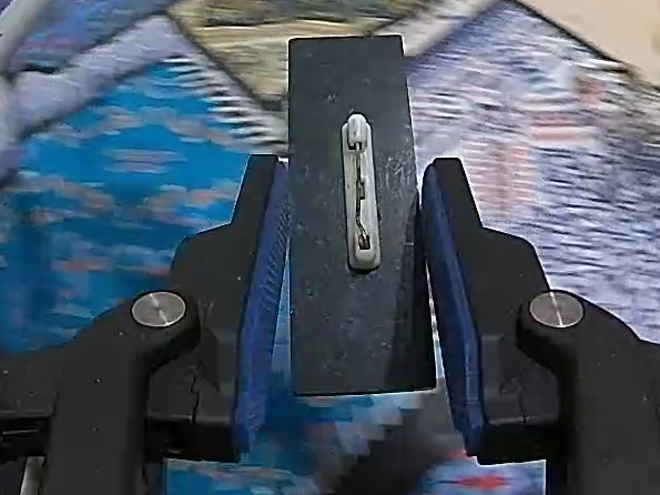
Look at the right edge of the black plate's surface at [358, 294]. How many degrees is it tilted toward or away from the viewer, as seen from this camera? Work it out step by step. Normal (right, down, forward): x=-0.06, y=-0.20, z=-0.98
Result: 1° toward the viewer
